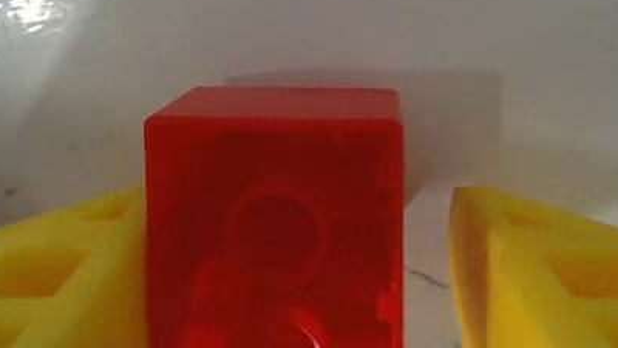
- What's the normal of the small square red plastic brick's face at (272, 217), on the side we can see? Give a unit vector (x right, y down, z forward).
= (-0.08, 0.34, -0.94)
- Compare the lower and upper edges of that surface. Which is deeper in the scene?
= the lower edge
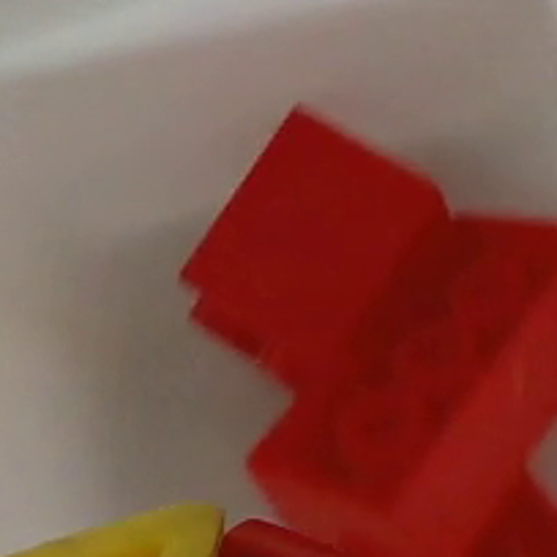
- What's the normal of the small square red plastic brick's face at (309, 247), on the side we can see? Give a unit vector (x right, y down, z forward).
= (-0.26, -0.21, -0.94)
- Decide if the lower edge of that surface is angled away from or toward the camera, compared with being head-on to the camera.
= toward the camera
